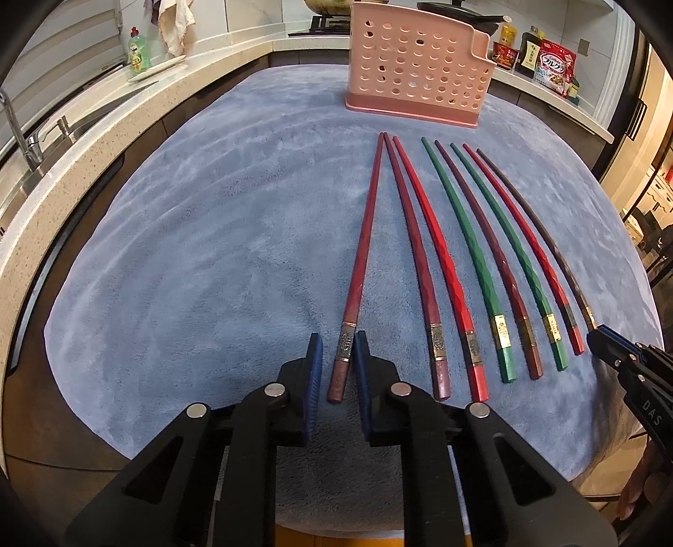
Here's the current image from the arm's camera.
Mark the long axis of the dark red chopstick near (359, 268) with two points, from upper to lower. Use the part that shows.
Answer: (381, 133) and (333, 403)
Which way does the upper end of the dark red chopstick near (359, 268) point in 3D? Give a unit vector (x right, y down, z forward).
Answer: x=0.20, y=-0.83, z=0.52
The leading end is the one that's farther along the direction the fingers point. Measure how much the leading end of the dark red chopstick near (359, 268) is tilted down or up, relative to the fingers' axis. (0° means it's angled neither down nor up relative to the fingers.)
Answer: 43 degrees up
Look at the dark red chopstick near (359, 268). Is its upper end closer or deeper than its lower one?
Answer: deeper
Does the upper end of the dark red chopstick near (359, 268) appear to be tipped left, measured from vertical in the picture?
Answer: no
